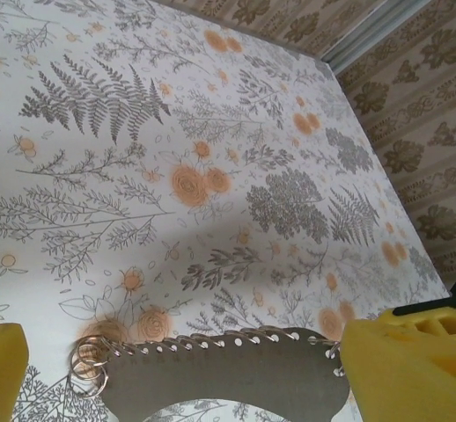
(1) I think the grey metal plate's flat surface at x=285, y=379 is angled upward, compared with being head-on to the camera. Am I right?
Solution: no
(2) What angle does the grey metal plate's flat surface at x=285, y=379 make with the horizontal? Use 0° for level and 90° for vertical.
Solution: 66°
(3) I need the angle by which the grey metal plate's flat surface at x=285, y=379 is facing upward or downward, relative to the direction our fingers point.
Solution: upward by 11°
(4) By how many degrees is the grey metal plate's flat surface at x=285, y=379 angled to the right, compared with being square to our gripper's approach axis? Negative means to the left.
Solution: -19
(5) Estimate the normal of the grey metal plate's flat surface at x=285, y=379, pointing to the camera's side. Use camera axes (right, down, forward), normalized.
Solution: [-0.19, 0.25, -0.95]
